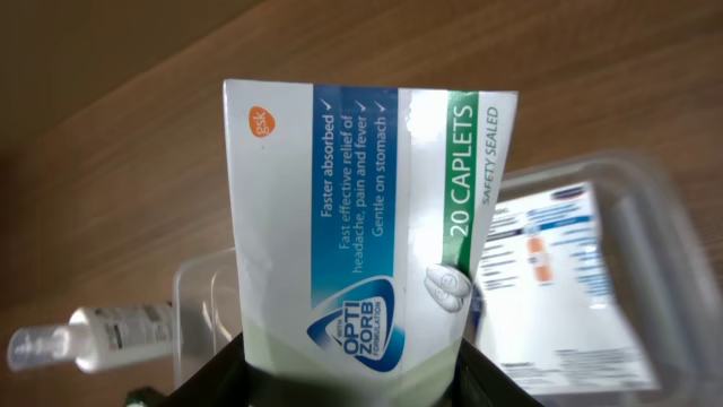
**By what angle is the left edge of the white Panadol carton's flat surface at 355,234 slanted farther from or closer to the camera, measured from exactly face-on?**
farther by 1°

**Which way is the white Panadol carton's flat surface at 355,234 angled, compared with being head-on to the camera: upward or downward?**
down

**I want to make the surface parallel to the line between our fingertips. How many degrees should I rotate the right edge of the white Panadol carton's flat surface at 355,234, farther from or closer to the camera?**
0°

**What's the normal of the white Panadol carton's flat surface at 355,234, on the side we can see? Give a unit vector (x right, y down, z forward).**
x=-0.01, y=0.11, z=-0.99

